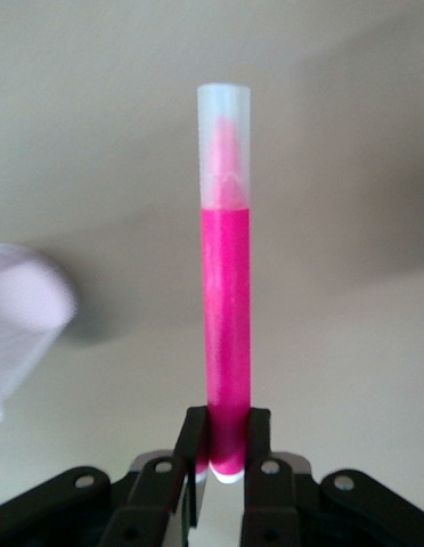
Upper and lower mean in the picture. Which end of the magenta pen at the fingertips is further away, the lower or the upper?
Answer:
lower
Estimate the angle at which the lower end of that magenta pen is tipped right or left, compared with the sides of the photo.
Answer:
right by 1°
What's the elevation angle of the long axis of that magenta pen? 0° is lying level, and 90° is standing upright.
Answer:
23°
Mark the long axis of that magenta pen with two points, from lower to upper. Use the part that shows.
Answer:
(229, 482) and (224, 83)
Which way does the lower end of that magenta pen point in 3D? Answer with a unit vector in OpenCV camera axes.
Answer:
x=0.02, y=0.97, z=0.24
